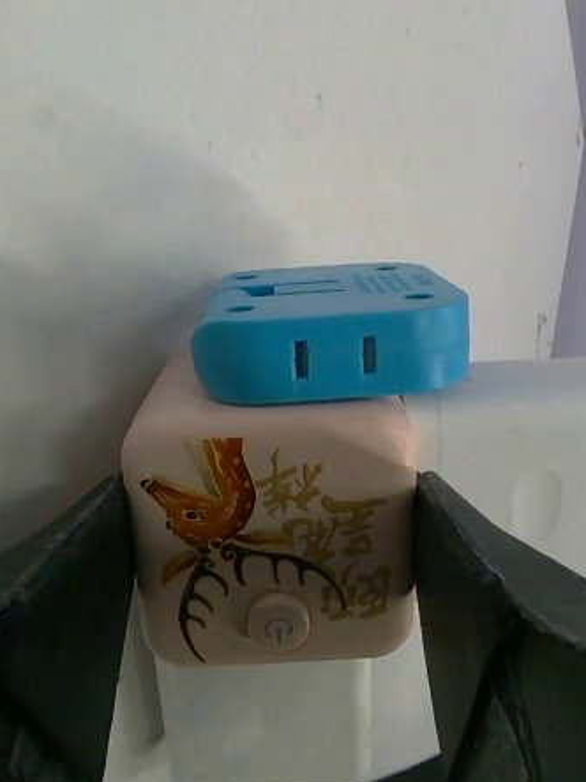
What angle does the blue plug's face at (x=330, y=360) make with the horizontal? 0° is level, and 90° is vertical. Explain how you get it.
Normal (right, down, forward): [0.07, 0.24, -0.97]
Up: [0.87, 0.13, -0.48]
Result: 57 degrees
